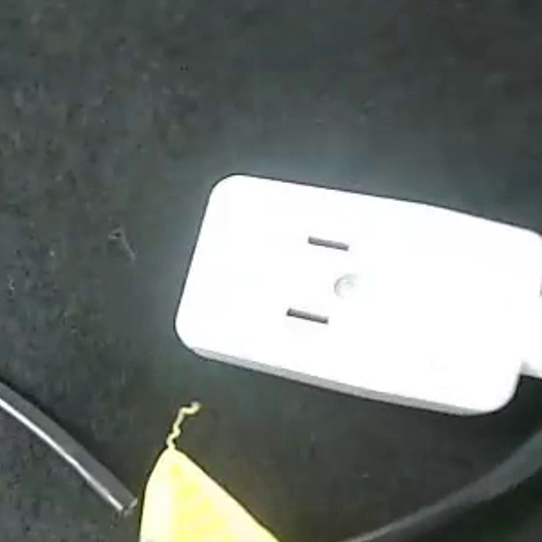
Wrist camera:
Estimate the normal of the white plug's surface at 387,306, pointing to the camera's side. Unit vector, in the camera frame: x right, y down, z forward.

(0.03, -0.15, -0.99)

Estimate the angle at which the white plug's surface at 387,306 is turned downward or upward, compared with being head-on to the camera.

upward by 6°

